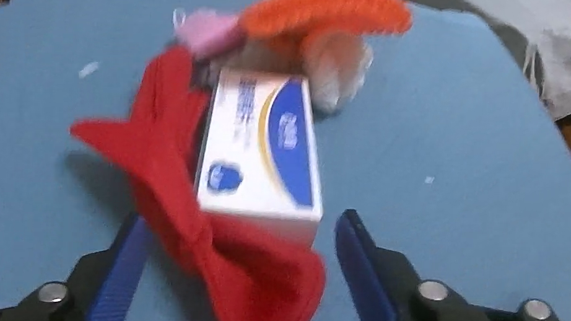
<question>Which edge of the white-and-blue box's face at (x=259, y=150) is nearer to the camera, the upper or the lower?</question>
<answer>lower</answer>
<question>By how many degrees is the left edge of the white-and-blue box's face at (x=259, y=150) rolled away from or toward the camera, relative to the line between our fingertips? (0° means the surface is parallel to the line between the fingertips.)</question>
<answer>toward by 3°</answer>
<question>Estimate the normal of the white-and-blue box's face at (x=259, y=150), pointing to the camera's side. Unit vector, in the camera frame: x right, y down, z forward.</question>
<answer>(0.14, -0.68, -0.72)</answer>
